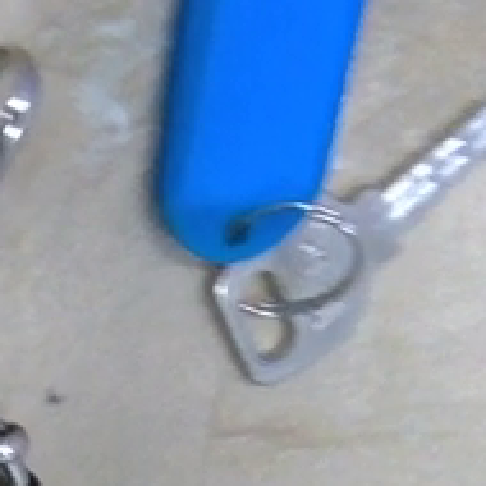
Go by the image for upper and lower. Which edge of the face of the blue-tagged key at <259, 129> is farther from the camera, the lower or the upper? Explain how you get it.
Normal (right, down, forward): (0.50, 0.28, -0.82)
Result: the lower edge

